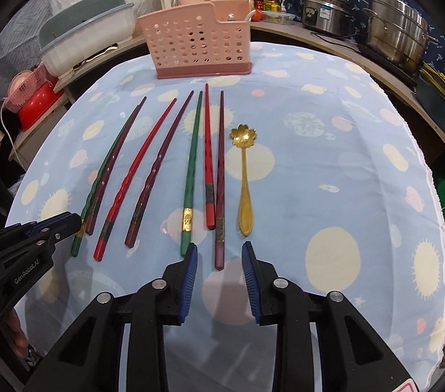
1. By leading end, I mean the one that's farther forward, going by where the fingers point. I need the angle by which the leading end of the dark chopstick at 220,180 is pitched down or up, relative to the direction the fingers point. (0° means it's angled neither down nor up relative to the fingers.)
47 degrees up
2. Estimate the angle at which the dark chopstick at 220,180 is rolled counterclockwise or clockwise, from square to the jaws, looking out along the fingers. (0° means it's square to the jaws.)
1 degree clockwise
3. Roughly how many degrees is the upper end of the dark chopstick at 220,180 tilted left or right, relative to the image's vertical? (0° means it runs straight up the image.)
1 degree right
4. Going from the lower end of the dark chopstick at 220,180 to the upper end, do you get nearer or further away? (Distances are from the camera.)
Further away
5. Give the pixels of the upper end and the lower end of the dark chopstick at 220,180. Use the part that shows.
222,91 and 219,270
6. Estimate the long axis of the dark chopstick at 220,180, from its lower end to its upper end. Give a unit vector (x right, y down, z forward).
[0.01, -0.86, 0.50]
